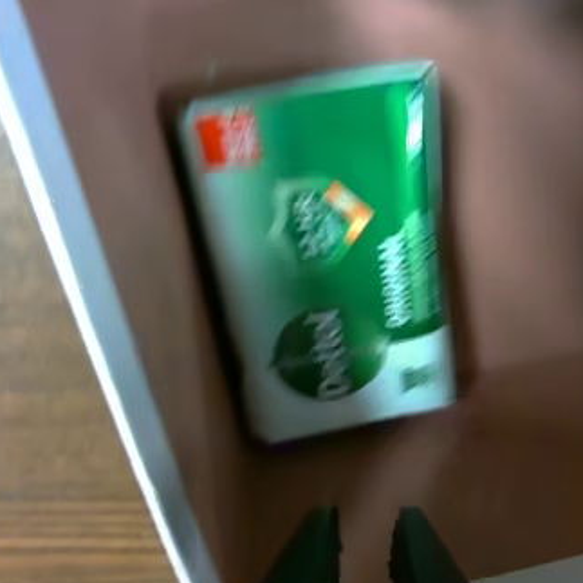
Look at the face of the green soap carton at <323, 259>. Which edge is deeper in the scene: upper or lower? the lower edge
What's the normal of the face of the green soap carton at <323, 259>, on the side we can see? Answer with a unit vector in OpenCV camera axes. x=-0.01, y=0.37, z=-0.93
